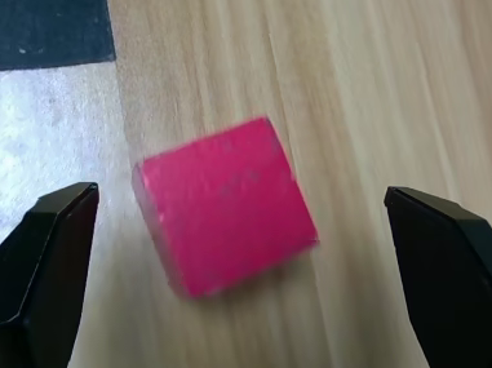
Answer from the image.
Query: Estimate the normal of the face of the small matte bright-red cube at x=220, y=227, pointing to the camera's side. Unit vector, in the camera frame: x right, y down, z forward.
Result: (0.21, -0.11, -0.97)
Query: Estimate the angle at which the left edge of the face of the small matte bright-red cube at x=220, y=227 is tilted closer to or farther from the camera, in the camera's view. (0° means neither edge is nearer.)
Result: closer to the camera by 9 degrees
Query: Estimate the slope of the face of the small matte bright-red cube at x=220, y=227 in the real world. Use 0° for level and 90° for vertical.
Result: 3 degrees
